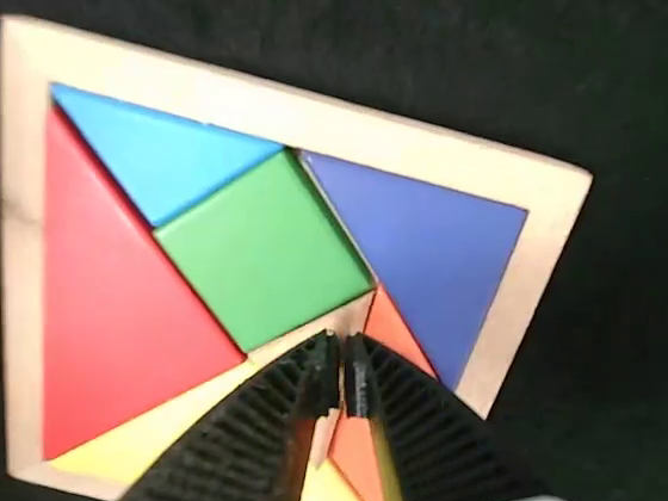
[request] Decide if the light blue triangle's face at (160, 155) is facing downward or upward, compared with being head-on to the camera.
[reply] Down.
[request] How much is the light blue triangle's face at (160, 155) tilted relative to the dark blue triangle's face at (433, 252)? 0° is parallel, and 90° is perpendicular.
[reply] 2 degrees.
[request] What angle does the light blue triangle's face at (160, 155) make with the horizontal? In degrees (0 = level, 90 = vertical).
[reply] 0 degrees.
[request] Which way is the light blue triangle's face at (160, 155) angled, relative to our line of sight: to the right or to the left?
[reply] Left.
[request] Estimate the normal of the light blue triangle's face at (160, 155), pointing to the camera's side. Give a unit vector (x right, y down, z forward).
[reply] (-0.13, 0.32, -0.94)
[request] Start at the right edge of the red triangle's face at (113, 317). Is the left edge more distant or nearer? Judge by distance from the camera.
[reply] More distant.
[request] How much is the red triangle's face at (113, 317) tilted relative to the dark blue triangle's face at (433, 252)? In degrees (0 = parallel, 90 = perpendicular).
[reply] 1 degree.
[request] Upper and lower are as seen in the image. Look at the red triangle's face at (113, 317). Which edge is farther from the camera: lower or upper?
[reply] Lower.
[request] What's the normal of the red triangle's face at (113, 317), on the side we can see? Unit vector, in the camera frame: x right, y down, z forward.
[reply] (-0.13, 0.33, -0.93)
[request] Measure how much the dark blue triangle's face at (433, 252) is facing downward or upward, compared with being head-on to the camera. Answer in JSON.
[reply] {"direction": "down", "degrees": 21}
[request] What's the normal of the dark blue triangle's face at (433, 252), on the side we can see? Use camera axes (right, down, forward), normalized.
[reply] (-0.12, 0.35, -0.93)
